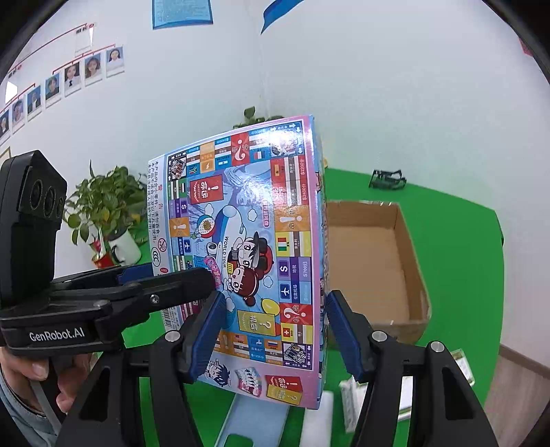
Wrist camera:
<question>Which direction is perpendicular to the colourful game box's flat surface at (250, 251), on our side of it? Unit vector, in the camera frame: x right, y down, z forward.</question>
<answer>x=-0.37, y=0.01, z=-0.93</answer>
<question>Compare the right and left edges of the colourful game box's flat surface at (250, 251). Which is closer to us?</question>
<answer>right</answer>
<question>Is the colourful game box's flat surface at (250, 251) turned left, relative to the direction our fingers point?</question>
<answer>yep</answer>
